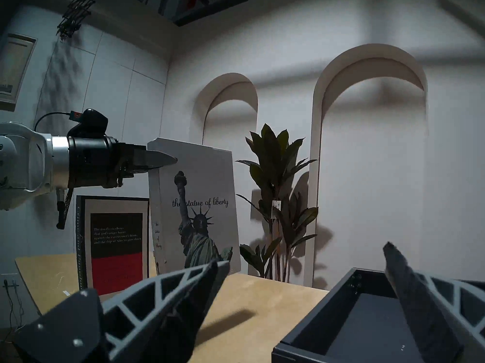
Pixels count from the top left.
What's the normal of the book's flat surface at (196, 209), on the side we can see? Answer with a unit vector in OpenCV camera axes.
x=0.71, y=-0.11, z=-0.70
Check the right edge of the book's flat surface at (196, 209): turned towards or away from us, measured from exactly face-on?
away from us
